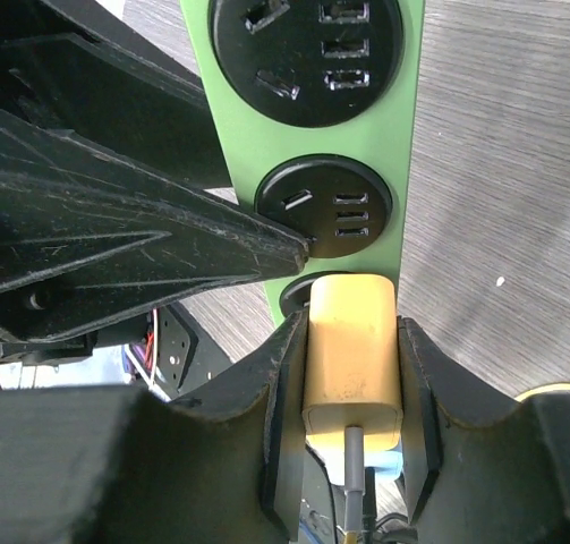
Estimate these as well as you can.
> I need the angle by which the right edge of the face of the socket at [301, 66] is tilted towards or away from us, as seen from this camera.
5° towards us.
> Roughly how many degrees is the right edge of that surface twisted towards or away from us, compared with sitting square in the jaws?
1° away from us.
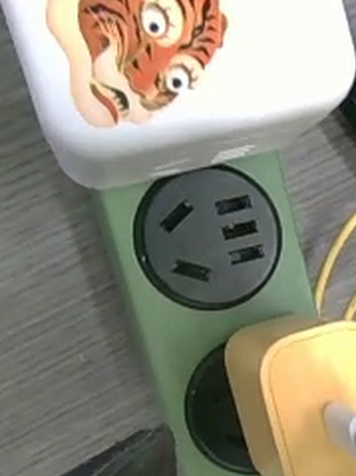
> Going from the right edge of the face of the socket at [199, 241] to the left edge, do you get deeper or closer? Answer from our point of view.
Closer.
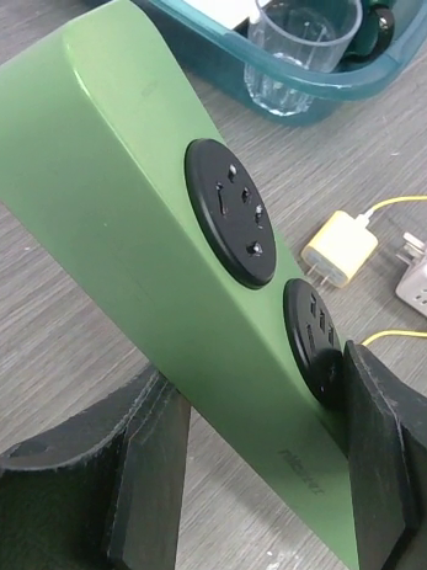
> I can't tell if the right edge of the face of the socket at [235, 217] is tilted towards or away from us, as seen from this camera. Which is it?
Away from us.
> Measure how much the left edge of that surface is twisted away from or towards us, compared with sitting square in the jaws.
58° towards us.
